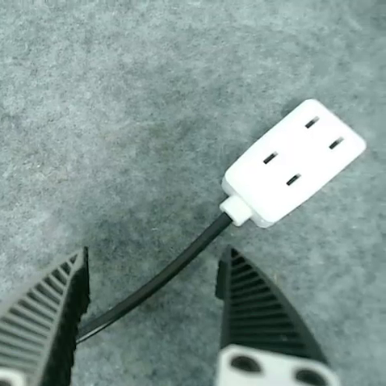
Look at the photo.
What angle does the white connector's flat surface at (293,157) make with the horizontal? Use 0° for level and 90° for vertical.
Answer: 3°
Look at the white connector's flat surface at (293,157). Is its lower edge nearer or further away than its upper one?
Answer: Nearer
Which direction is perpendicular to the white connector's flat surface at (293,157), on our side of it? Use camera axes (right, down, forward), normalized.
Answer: x=-0.03, y=-0.25, z=-0.97
